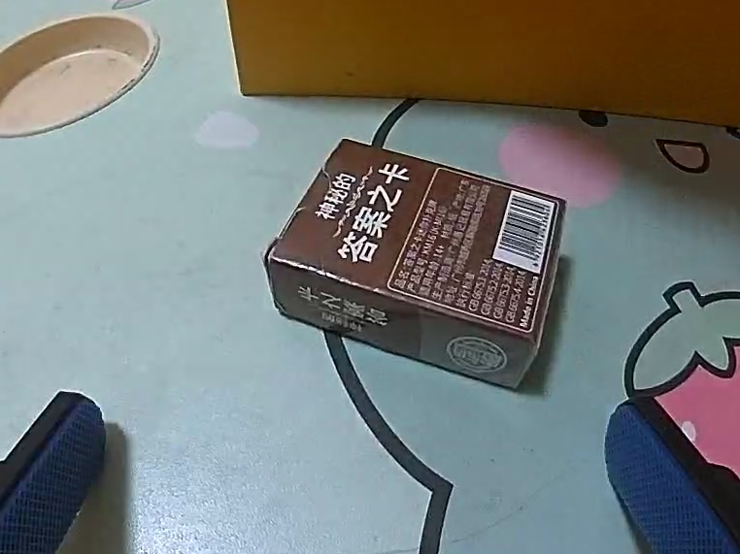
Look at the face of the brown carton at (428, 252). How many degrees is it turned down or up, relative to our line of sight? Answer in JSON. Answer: {"direction": "up", "degrees": 36}
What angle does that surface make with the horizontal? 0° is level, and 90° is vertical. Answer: 3 degrees.
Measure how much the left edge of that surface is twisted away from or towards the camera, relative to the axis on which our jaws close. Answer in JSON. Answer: {"direction": "none", "degrees": 0}
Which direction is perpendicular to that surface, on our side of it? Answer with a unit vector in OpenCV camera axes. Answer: [0.03, -0.55, -0.83]
